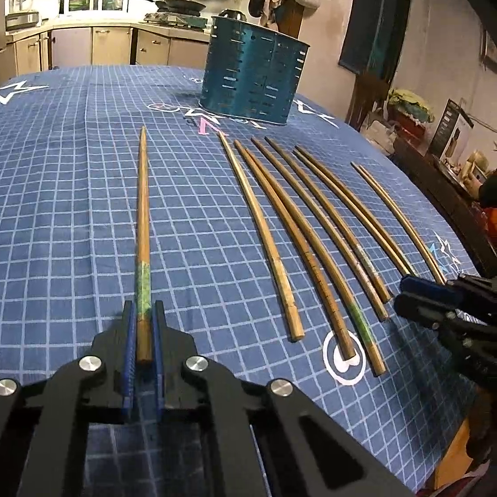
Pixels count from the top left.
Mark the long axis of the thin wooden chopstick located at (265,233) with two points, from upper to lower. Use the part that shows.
(219,132) and (298,339)

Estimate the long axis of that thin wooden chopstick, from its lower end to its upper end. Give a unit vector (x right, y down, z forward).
(-0.23, -0.75, 0.62)

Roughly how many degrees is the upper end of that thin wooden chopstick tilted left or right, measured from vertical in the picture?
Left by 21°.

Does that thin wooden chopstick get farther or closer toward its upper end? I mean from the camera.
Farther.

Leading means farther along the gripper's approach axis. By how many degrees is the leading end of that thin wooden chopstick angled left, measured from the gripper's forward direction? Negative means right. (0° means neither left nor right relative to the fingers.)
-1

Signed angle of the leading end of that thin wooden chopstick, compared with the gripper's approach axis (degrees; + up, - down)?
33

